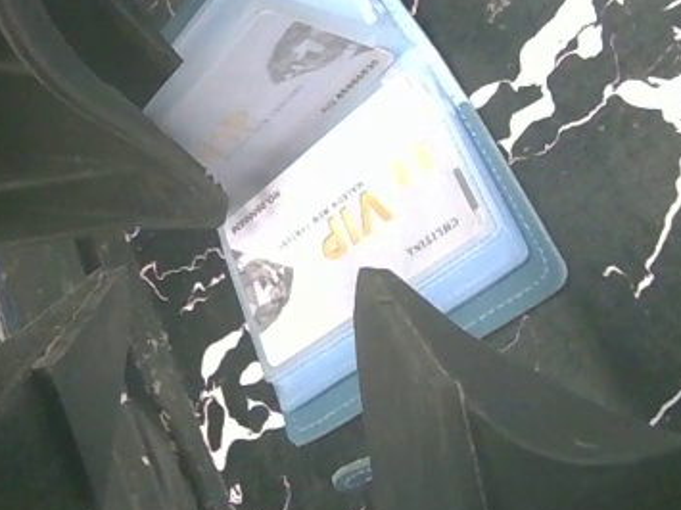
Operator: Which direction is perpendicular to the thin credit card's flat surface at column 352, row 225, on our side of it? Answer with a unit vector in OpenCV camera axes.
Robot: [-0.61, -0.03, -0.79]
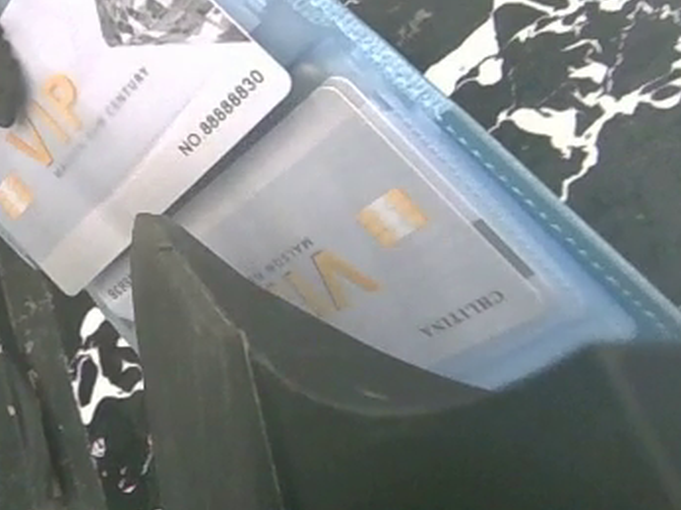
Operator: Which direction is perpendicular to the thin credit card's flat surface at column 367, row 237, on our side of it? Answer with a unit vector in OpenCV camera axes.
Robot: [-0.18, 0.47, -0.86]
